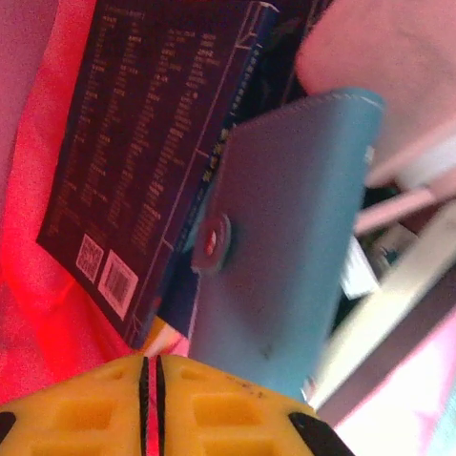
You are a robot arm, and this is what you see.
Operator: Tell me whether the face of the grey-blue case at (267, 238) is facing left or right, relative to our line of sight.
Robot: left
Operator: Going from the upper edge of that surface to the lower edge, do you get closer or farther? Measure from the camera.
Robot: closer
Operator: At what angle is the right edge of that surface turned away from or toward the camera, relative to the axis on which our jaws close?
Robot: 64° toward
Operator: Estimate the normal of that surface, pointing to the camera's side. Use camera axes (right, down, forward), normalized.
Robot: [-0.80, -0.18, -0.57]
